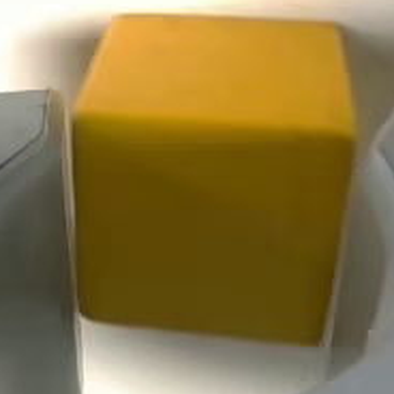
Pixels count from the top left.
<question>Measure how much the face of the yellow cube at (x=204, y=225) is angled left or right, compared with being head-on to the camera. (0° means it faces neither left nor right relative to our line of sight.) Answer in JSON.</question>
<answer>{"direction": "left", "degrees": 4}</answer>
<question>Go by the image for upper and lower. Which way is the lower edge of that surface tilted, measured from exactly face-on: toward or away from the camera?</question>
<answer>Away.</answer>
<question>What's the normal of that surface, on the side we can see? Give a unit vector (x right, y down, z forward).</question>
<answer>[-0.07, 0.46, -0.89]</answer>
